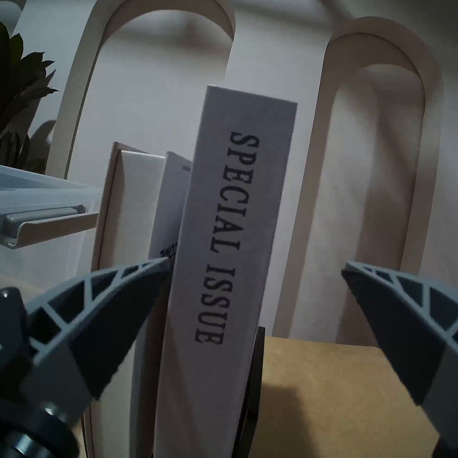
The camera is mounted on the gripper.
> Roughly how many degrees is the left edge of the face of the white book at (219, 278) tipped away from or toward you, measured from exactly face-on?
4 deg away from me
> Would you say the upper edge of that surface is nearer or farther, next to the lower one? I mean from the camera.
Nearer
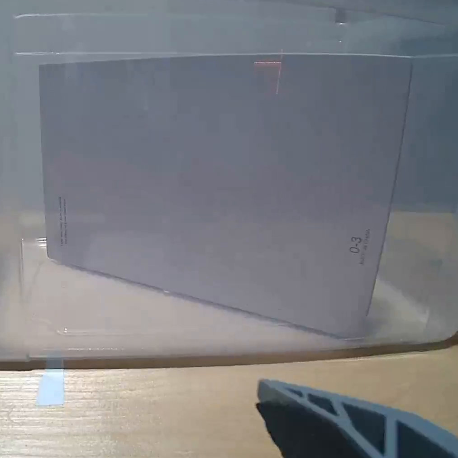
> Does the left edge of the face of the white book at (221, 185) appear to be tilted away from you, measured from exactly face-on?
No
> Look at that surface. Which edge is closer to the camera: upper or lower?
The upper edge
